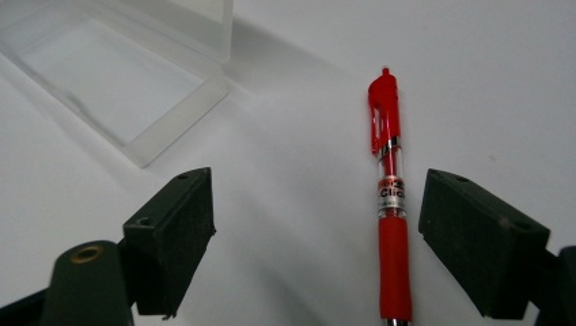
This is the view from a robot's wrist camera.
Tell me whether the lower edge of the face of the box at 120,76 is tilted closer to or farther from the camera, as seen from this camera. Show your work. Normal (right, down, forward): (-0.09, -0.52, -0.85)
Result: closer
